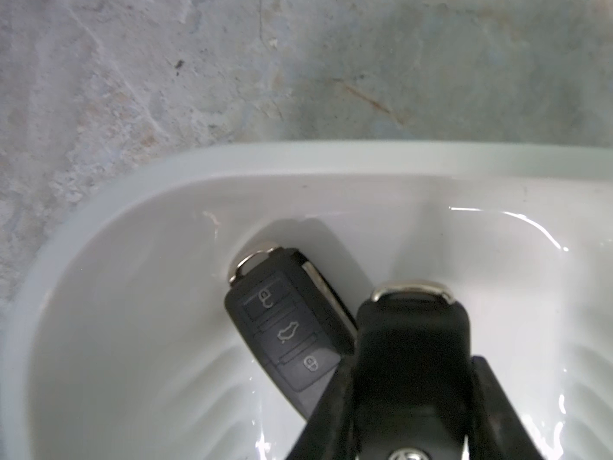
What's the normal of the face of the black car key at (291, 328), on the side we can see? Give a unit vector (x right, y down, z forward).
(-0.28, 0.12, -0.95)
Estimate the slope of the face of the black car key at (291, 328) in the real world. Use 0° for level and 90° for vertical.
3 degrees
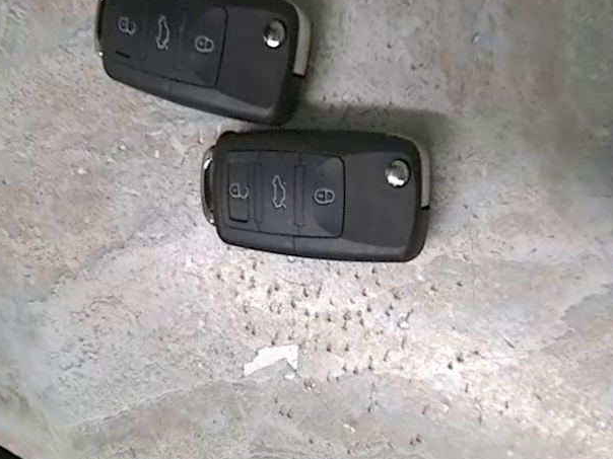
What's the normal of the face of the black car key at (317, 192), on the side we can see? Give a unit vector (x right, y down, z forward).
(-0.34, 0.03, -0.94)
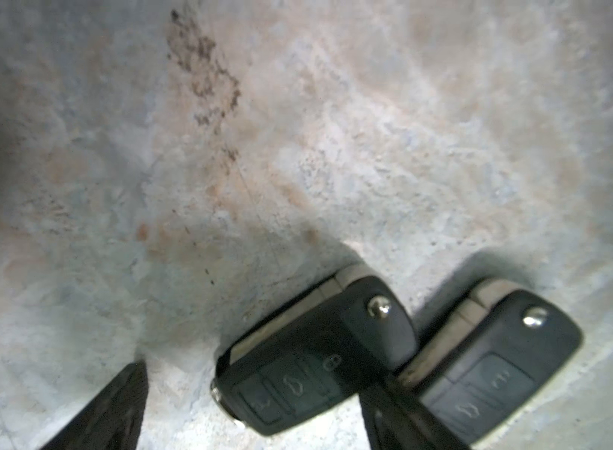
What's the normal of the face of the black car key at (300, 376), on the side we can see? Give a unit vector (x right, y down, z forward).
(0.18, 0.30, -0.94)
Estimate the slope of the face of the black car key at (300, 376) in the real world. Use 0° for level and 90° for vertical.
3 degrees
